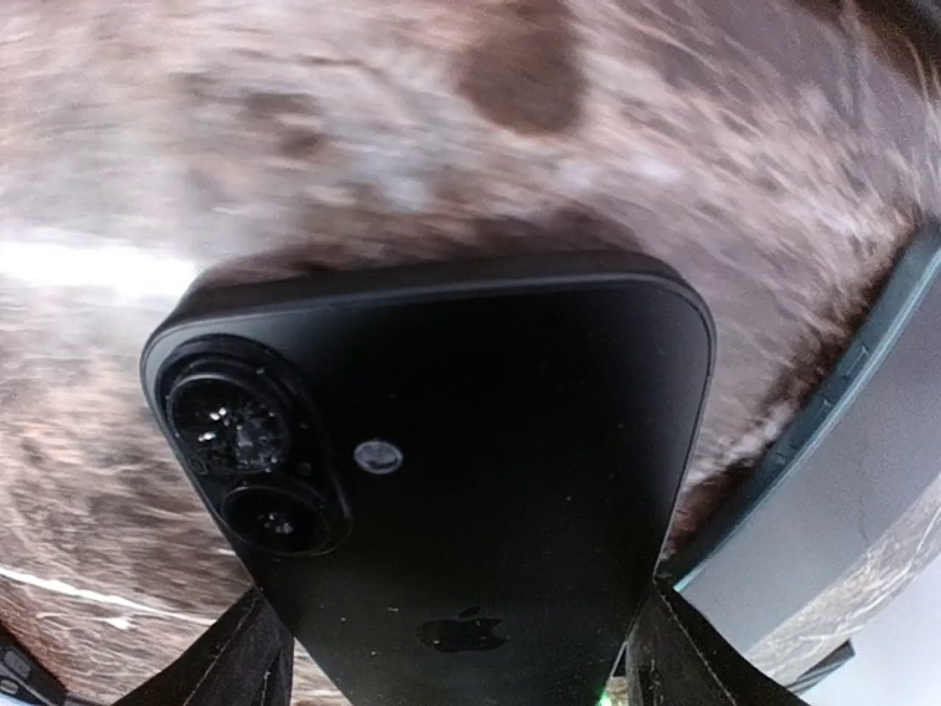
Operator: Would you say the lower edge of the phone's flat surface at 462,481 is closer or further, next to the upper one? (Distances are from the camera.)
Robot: Further
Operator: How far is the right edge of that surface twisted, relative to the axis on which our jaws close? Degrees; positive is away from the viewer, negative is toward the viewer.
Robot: 3
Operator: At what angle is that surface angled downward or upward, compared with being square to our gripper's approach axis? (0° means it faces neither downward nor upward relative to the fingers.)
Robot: Down by 6 degrees
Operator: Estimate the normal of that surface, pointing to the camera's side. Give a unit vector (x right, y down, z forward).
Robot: [0.07, 0.52, -0.85]
